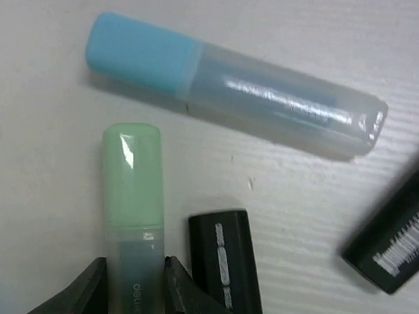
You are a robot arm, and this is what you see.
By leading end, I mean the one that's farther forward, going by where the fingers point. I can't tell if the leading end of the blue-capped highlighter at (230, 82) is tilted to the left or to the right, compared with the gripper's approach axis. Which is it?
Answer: to the left
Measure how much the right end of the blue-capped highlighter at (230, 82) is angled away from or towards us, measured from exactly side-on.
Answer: away from us by 4 degrees
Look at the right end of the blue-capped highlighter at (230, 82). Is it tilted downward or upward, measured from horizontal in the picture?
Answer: downward
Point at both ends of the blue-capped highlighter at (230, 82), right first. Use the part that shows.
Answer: (378, 135) and (89, 33)
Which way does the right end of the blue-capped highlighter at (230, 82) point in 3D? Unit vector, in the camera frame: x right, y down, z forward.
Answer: (0.94, 0.34, 0.08)
